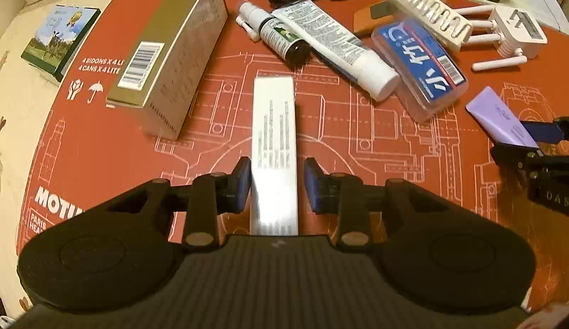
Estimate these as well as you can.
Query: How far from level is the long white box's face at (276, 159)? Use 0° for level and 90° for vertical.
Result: 3 deg
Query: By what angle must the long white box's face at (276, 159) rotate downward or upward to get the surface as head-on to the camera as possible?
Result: turn it 14 deg downward
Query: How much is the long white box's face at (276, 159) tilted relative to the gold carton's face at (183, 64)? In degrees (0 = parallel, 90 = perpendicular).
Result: 87 deg
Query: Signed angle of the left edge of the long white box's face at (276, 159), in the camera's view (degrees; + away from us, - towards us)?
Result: 1
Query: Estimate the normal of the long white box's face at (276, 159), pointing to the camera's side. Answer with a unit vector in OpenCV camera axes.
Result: (0.01, -0.22, -0.98)
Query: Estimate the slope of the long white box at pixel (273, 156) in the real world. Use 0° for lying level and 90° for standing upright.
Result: 1 deg
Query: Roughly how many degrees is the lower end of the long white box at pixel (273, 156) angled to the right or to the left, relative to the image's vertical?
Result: 1 deg to the right
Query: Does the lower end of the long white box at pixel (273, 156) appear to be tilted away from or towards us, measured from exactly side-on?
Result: towards us
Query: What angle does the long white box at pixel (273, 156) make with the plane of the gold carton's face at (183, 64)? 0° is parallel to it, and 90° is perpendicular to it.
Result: 13 deg
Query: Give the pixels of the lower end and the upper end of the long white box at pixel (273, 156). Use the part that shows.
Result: (275, 236) and (272, 75)
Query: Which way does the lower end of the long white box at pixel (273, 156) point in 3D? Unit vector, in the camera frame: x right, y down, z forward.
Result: (0.03, 0.98, -0.22)
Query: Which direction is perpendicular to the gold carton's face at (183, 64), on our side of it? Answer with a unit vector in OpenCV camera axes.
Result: (0.98, 0.19, -0.08)
